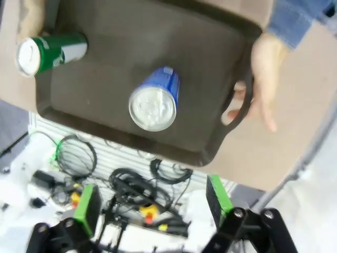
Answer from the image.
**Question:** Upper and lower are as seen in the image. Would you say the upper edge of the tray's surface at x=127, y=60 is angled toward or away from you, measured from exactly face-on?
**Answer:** toward

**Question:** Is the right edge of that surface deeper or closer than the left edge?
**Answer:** closer

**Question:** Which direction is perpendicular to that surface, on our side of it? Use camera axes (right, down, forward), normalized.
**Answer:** [-0.07, 0.48, -0.88]

